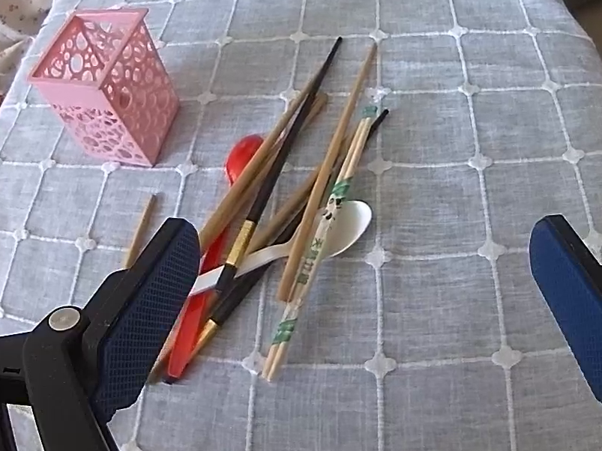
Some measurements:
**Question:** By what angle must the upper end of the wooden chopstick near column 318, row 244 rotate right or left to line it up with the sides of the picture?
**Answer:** Turn it 21° left.

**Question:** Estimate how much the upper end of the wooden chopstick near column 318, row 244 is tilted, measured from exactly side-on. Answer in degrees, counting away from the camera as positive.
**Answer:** 20

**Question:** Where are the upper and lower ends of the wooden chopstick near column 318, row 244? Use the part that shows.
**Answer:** column 372, row 106 and column 265, row 379

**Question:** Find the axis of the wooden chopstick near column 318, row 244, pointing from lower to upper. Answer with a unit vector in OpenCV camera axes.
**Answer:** (0.37, -0.87, 0.33)

